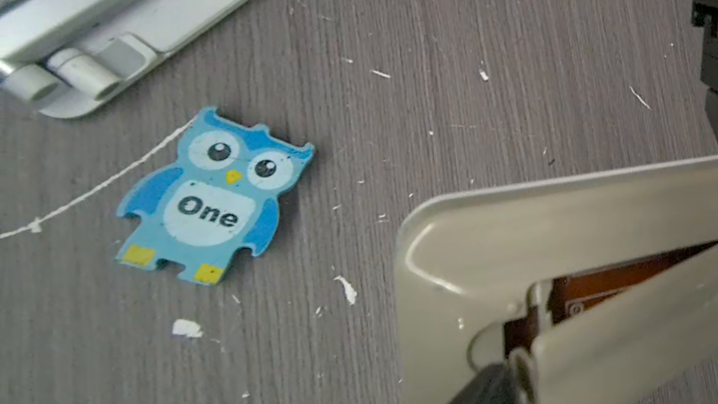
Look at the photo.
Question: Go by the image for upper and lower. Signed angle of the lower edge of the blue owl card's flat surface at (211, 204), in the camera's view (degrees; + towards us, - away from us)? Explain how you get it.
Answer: Normal (right, down, forward): (0.09, -0.08, -0.99)
Result: 5

